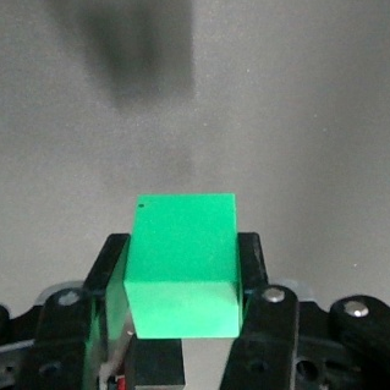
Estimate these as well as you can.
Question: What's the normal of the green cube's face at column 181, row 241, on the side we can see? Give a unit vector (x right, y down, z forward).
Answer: (-0.02, -0.69, -0.72)

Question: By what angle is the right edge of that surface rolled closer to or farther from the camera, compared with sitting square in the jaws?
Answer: 2° farther from the camera.

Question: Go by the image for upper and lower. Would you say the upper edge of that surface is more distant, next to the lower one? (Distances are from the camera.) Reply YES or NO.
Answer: YES

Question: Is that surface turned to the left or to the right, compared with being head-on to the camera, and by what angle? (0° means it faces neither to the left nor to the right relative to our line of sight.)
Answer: 3° to the left.

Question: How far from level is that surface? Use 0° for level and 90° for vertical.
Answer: 88°.

